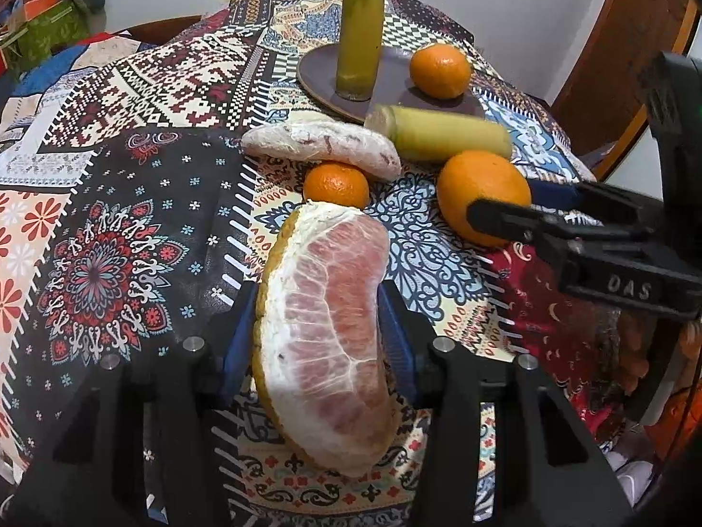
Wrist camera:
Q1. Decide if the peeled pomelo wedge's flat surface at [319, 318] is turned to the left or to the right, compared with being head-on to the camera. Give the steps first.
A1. Normal (right, down, forward): x=0.33, y=-0.49, z=-0.81
Result: right

